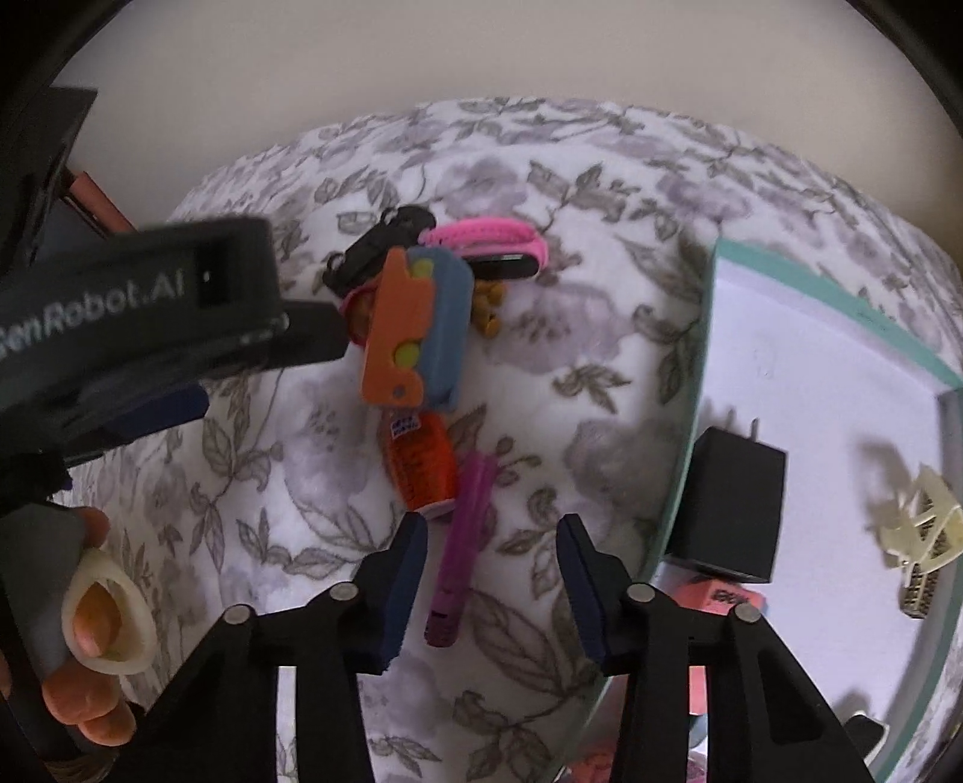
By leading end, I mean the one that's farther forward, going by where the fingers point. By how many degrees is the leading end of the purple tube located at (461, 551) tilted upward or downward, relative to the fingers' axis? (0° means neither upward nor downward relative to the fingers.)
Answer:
upward by 58 degrees
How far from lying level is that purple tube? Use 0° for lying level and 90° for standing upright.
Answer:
2 degrees
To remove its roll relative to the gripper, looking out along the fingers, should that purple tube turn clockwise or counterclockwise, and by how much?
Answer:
turn it counterclockwise by 15 degrees
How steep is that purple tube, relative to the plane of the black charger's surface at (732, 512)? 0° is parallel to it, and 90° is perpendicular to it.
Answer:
4 degrees
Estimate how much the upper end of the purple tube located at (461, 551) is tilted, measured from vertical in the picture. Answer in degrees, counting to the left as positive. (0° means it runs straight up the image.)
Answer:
-14
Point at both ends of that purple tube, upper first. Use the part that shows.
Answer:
(484, 453) and (437, 647)
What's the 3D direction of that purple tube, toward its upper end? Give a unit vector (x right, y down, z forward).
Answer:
[0.23, -0.90, 0.37]
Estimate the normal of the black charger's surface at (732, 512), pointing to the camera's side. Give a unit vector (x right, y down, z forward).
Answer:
[-0.19, -0.48, -0.86]
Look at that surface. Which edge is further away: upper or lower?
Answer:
the upper edge
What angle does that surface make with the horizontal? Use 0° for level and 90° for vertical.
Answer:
5 degrees
